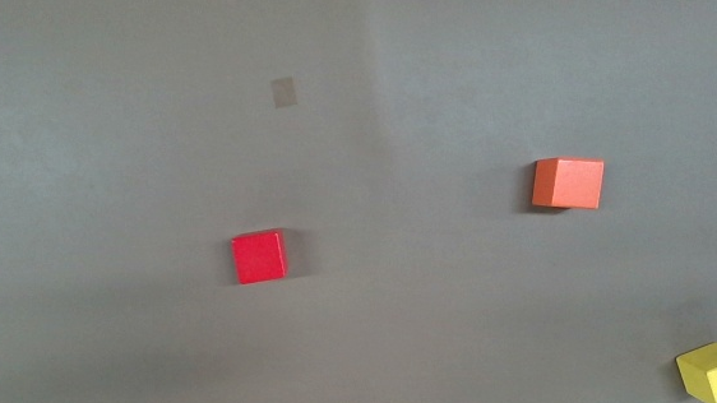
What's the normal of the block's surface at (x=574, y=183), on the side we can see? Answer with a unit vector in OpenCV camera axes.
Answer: [0.07, 0.05, -1.00]
